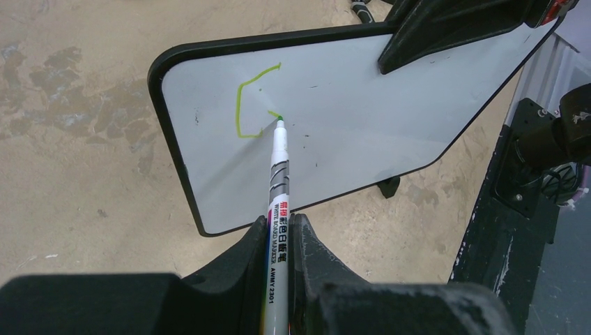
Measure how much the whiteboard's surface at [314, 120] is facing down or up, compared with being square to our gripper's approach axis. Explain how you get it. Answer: Normal (right, down, forward): [0.39, 0.78, -0.49]
Fingers: [0.01, -0.74, 0.67]
Result: 10 degrees down.
